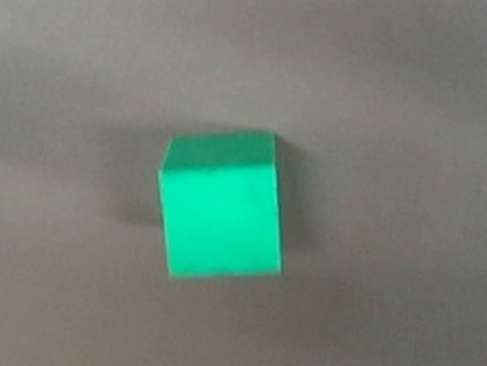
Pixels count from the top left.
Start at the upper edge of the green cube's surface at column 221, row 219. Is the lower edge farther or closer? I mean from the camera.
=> farther
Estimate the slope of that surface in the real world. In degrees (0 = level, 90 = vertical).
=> 1°
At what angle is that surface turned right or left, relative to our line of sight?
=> left by 5°
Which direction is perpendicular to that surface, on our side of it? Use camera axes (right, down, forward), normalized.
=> (-0.06, 0.36, -0.93)
